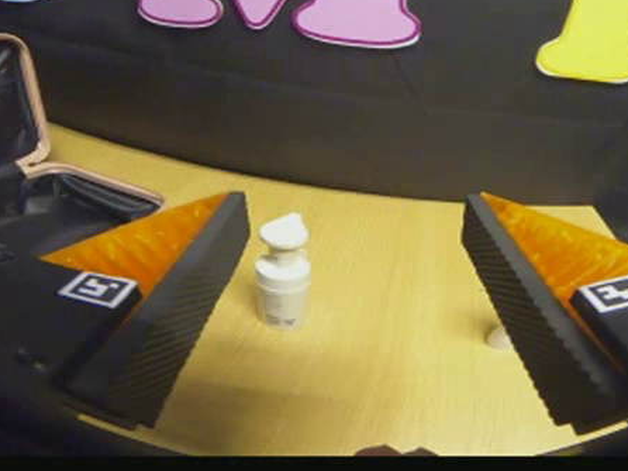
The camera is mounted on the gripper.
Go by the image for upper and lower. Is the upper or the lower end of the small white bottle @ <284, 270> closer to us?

upper

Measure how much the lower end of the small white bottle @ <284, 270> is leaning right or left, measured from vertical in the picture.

4 degrees left

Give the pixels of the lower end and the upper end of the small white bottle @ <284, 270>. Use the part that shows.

<280, 327> and <289, 212>

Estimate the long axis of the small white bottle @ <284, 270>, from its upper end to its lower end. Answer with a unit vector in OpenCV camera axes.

x=-0.09, y=0.78, z=0.62

